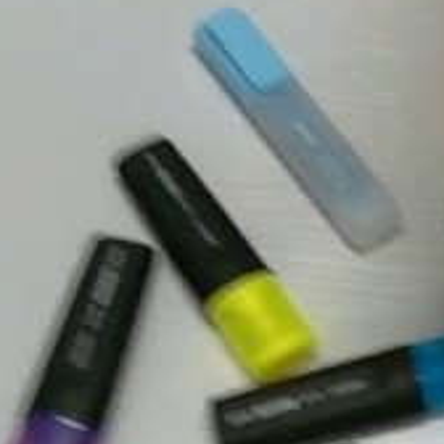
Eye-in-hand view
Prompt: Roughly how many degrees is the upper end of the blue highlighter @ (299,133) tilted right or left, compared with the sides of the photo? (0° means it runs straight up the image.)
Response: Left by 38°

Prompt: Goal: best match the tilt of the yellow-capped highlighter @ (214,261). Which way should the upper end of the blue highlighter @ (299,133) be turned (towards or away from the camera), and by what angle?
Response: Turn it away from the camera by 7°

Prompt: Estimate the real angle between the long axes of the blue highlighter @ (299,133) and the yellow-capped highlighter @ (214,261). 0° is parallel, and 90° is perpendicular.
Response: 7°

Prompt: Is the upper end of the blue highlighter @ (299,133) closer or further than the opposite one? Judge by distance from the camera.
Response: Further

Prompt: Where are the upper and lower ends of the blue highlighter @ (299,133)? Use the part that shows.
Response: (209,15) and (384,243)

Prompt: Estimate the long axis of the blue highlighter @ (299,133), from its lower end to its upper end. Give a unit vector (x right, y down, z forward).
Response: x=-0.54, y=-0.75, z=0.39

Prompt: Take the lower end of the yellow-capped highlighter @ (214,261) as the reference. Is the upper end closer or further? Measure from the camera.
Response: Further

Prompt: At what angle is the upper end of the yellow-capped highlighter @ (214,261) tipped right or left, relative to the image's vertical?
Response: Left by 34°

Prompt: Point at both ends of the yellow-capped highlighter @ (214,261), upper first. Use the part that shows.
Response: (136,146) and (289,370)

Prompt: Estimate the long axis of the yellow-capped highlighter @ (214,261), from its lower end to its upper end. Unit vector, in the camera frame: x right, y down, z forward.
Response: x=-0.48, y=-0.73, z=0.49

